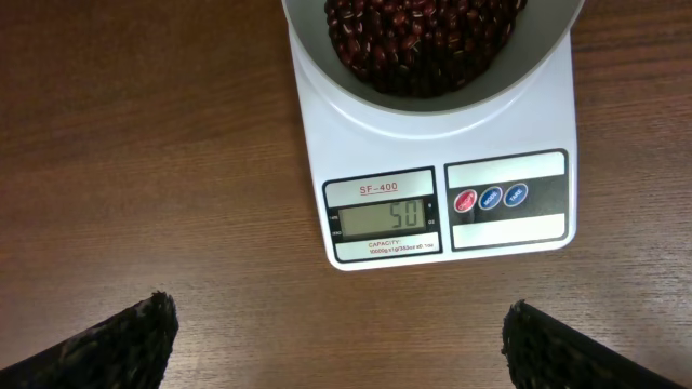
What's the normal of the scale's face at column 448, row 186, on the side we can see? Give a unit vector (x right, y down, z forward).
(-0.11, 0.25, -0.96)
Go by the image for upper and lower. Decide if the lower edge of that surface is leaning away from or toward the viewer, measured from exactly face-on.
Away from the viewer
